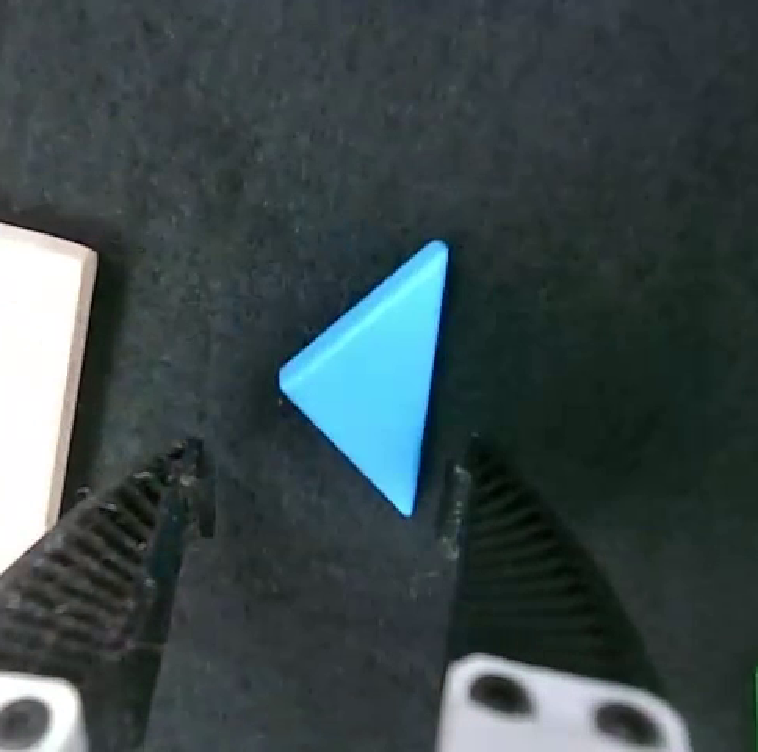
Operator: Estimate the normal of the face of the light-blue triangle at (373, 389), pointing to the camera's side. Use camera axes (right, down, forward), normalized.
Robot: (0.15, 0.41, -0.90)
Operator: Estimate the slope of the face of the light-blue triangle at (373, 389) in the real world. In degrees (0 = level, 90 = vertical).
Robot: 2°
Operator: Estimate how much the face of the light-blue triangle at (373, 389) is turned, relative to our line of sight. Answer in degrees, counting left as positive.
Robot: -9
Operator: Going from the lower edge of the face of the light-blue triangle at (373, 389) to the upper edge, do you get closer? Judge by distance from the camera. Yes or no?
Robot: yes
